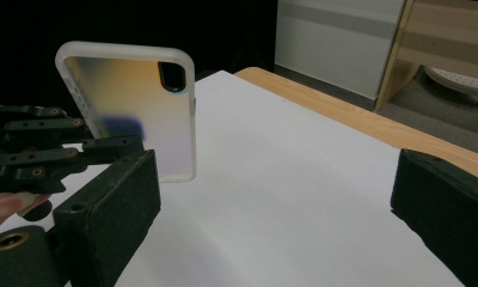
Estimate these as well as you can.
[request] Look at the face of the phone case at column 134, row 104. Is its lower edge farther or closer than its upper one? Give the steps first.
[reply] Normal (right, down, forward): x=0.13, y=0.81, z=-0.57
Result: farther
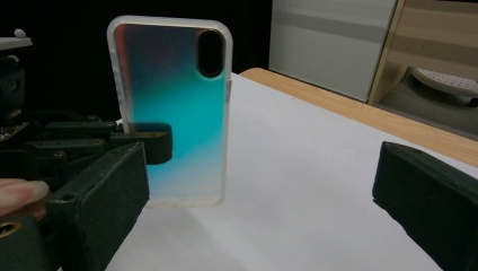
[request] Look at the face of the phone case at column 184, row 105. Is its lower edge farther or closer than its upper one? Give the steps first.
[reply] Normal (right, down, forward): x=0.08, y=0.49, z=-0.87
Result: farther
